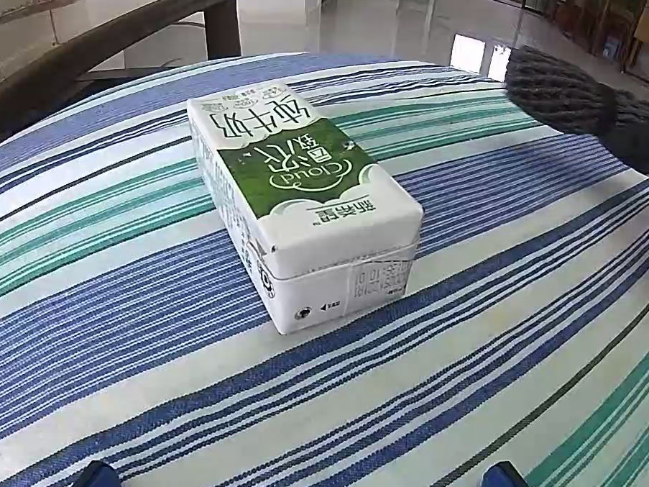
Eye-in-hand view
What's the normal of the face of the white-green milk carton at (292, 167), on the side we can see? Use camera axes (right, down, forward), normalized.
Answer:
[0.01, -0.75, -0.67]
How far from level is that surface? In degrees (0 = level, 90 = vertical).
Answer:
3 deg.
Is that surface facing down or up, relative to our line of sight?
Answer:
Up.
